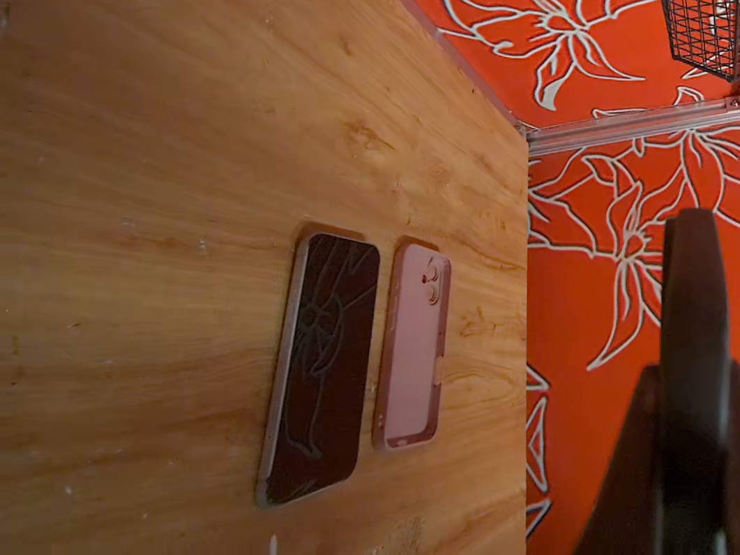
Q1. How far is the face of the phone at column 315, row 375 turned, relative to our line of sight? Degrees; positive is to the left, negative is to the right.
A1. -50

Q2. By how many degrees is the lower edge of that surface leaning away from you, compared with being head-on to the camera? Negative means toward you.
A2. -2

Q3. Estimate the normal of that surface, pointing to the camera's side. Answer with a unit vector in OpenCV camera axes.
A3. [0.80, -0.08, -0.60]

